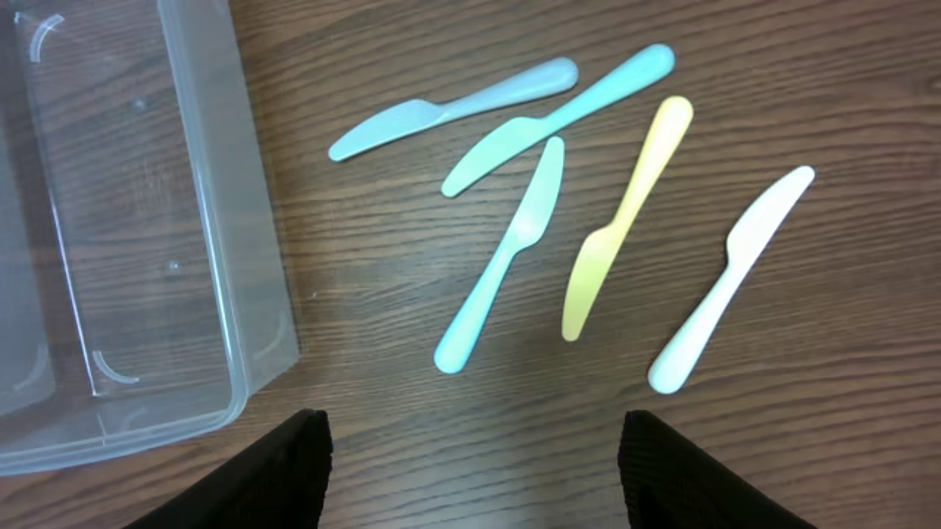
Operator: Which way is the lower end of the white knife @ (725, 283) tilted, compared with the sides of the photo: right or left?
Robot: Left.
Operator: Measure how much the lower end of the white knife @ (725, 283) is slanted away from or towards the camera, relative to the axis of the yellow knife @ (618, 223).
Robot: 2° towards.
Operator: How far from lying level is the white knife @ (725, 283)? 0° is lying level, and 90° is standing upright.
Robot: 1°.
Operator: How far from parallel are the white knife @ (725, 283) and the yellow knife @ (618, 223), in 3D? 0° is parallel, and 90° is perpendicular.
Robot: 2°.
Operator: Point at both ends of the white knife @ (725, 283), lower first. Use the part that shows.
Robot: (660, 392) and (796, 162)
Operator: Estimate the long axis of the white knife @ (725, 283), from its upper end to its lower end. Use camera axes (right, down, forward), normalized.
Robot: x=-0.50, y=0.87, z=0.03
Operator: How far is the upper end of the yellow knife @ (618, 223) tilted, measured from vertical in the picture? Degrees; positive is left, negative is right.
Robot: -29
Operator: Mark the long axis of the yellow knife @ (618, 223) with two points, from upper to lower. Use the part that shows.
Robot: (687, 99) and (556, 334)
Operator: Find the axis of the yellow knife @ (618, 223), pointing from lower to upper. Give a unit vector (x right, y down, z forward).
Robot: x=0.48, y=-0.88, z=-0.06
